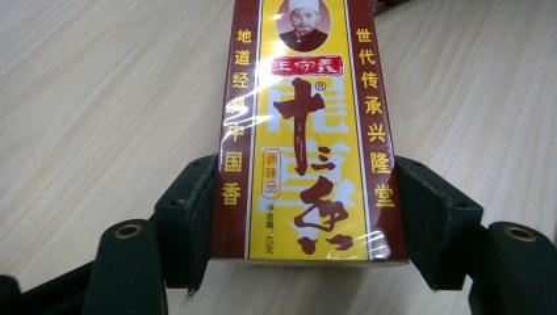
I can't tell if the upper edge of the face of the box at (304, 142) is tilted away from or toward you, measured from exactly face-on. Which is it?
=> away
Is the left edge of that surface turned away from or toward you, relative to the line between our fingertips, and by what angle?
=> away by 2 degrees
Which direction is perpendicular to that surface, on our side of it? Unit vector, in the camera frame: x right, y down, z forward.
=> x=-0.03, y=-0.34, z=-0.94
